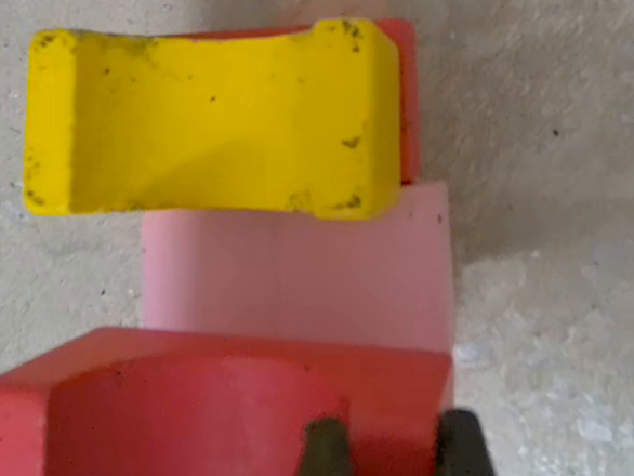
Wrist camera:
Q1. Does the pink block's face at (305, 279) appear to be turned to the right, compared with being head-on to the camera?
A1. No

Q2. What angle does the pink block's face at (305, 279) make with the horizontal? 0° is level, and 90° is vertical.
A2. 0 degrees

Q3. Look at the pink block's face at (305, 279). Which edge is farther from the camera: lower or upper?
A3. The lower edge

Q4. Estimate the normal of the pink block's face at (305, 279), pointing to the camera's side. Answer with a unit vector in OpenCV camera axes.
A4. [-0.26, 0.12, -0.96]

